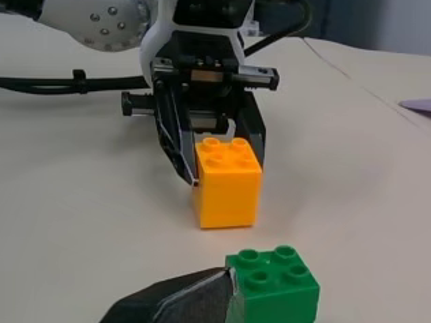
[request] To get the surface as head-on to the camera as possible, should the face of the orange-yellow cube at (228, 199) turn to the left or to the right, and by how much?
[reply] turn it 15° to the left
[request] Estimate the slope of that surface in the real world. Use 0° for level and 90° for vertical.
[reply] 87°
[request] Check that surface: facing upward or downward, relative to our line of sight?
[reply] downward
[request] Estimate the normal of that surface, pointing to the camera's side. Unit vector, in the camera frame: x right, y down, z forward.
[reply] (0.19, 0.48, -0.86)
